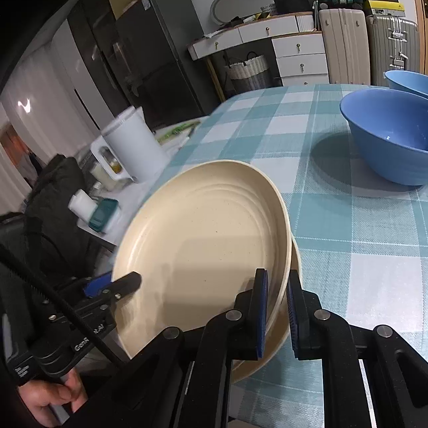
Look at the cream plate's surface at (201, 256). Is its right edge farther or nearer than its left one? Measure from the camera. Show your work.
Normal (right, down, forward): (-0.54, -0.48, -0.70)
Result: nearer
